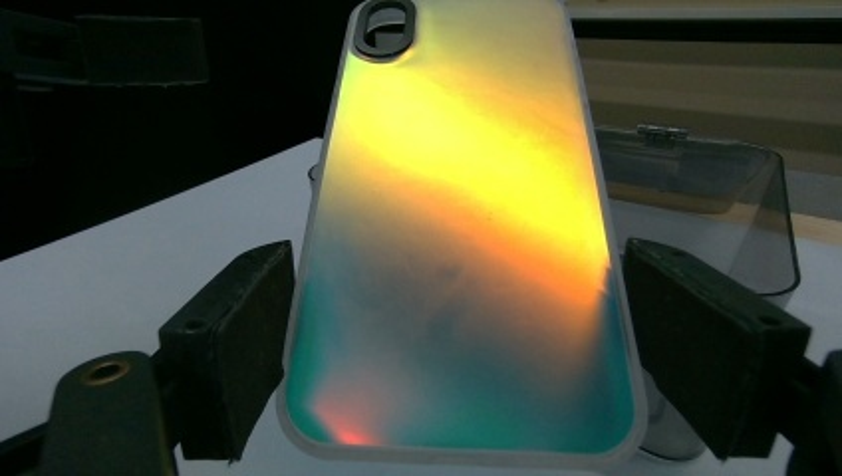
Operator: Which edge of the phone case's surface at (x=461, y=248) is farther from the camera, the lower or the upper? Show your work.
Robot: Normal (right, down, forward): x=-0.03, y=-0.43, z=-0.90
Result: Upper.
